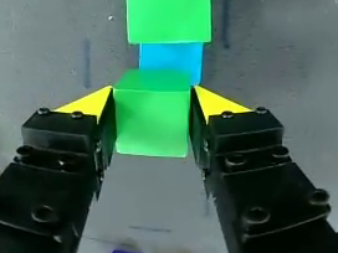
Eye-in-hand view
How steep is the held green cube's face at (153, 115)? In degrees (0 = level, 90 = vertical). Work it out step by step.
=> Normal (right, down, forward): x=-0.11, y=0.43, z=-0.89
Up: x=-0.08, y=0.47, z=-0.88
Result: 3°
